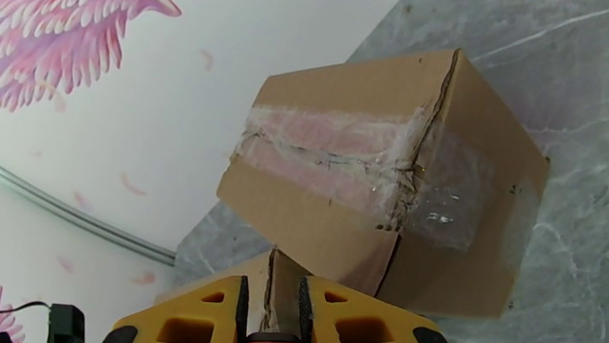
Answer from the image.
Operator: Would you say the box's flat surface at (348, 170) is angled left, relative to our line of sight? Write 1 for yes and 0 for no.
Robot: 1
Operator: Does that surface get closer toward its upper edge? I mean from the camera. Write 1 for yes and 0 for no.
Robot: 0
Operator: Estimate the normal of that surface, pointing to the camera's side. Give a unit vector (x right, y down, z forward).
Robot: x=-0.78, y=-0.35, z=-0.52
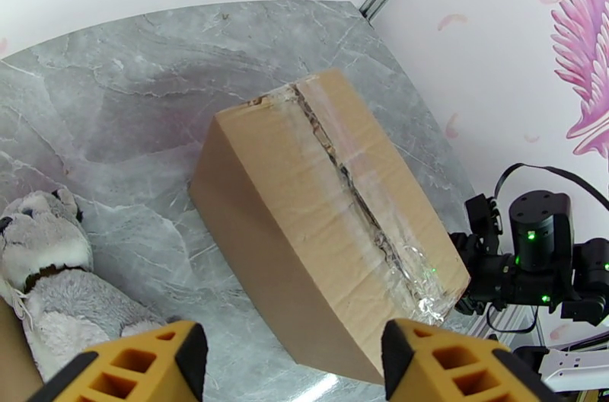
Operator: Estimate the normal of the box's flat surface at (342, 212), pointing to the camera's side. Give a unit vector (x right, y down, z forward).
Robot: x=0.42, y=-0.29, z=-0.86
